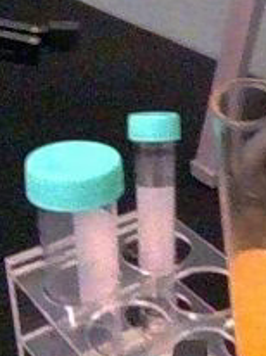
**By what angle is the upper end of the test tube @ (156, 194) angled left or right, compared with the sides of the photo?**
left by 1°

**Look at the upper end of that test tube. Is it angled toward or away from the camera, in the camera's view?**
toward the camera

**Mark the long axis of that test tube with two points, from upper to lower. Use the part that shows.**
(154, 112) and (158, 276)

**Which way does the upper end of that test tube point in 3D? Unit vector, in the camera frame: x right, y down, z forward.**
(-0.03, -0.98, -0.22)

